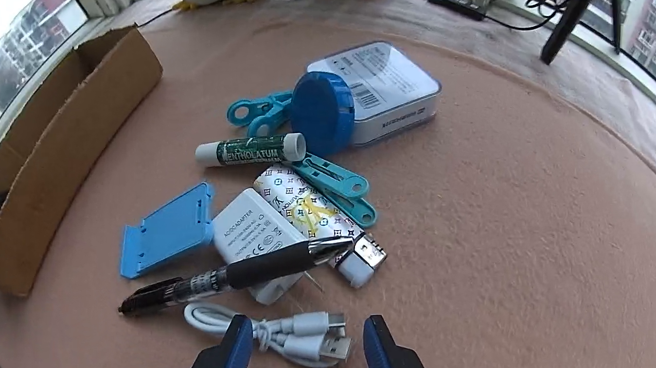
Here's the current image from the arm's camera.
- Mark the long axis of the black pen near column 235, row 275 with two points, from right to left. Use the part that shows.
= column 353, row 242 and column 117, row 307
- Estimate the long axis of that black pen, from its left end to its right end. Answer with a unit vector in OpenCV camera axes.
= x=0.93, y=-0.32, z=-0.20
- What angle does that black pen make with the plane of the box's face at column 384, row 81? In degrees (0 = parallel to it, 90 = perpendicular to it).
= 14°
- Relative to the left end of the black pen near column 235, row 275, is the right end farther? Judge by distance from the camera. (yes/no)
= no
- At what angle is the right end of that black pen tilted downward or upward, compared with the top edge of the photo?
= upward by 16°
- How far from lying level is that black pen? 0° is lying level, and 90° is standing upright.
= 15°
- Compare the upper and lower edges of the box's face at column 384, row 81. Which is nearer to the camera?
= the lower edge
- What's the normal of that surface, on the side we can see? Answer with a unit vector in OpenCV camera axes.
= x=-0.10, y=-0.52, z=-0.85
